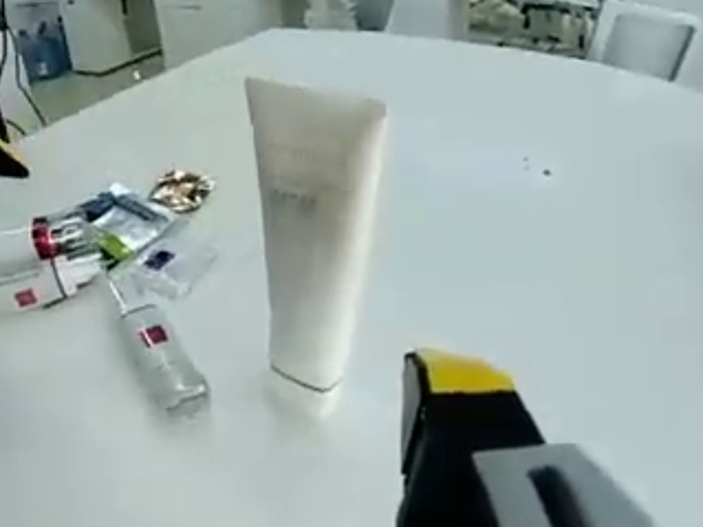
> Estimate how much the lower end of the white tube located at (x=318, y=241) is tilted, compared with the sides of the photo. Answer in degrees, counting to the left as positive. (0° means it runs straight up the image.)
1
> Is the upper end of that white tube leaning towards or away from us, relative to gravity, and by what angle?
Away by 6 deg
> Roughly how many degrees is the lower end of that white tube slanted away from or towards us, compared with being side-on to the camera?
Away by 36 deg
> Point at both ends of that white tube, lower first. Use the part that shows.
(x=306, y=409) and (x=314, y=72)
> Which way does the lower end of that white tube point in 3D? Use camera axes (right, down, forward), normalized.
[-0.05, 0.83, 0.55]
